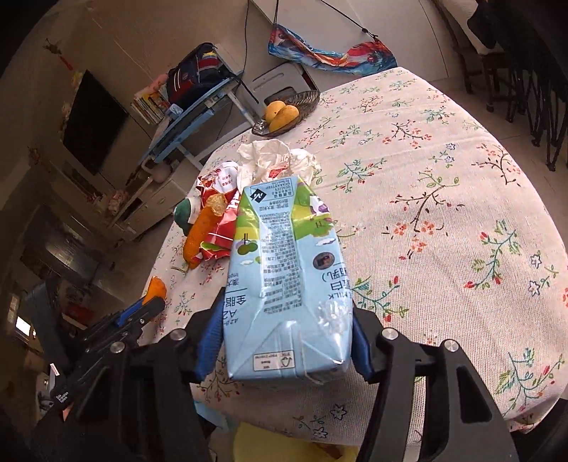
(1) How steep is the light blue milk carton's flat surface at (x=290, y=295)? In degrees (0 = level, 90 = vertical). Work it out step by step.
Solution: Normal (right, down, forward): (-0.24, -0.66, -0.71)
Up: (-0.54, -0.57, -0.62)
Result: 18 degrees
